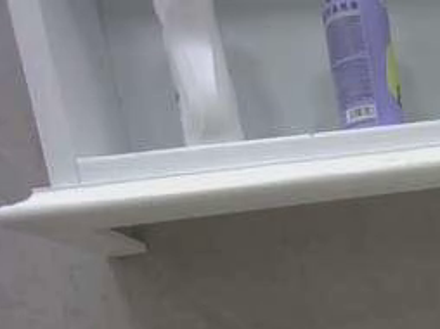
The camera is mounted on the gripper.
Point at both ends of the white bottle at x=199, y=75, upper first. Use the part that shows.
x=180, y=0 and x=217, y=142
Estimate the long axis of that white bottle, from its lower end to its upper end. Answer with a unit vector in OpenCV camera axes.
[-0.17, -0.94, 0.31]
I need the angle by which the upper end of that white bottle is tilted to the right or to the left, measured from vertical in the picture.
Left by 15°.
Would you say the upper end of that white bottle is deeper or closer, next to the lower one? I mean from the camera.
Deeper.
